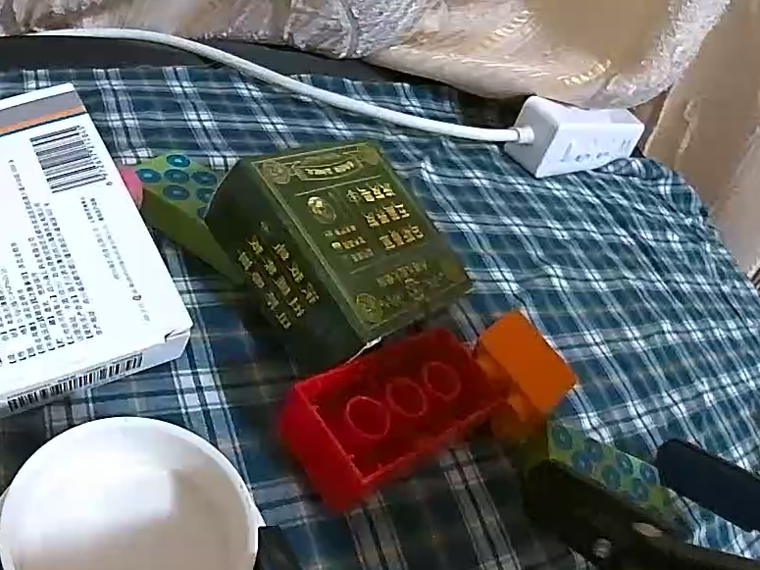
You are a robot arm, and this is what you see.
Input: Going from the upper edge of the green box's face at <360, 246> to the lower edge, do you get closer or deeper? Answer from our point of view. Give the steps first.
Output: Normal (right, down, forward): x=0.60, y=-0.50, z=-0.63
Result: closer
